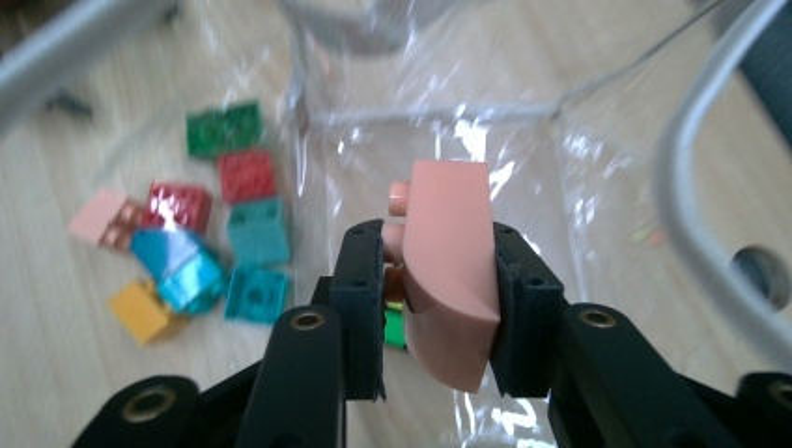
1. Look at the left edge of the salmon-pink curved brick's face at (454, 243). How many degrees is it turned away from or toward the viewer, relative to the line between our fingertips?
2 degrees away
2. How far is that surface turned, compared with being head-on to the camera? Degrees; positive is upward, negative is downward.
41
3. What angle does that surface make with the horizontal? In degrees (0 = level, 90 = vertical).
31 degrees
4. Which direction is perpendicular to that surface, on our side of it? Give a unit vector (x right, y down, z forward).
[-0.02, -0.69, -0.72]
